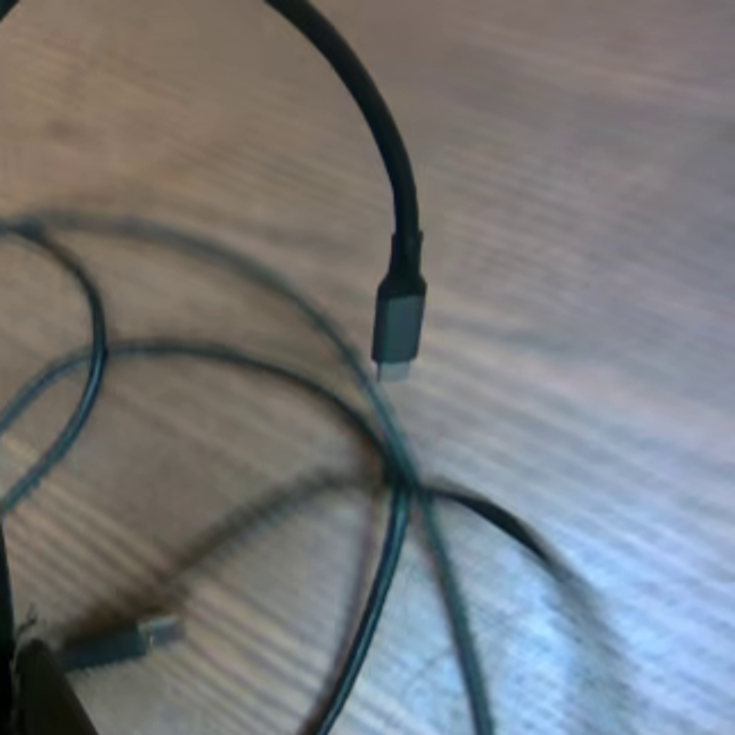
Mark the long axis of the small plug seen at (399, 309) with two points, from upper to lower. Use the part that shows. (408, 235) and (390, 381)
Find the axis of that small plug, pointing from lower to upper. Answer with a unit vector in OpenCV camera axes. [0.10, -0.97, 0.21]
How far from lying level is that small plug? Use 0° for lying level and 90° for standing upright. 0°
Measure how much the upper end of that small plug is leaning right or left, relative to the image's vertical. right by 7°
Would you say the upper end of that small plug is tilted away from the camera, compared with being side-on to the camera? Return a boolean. true
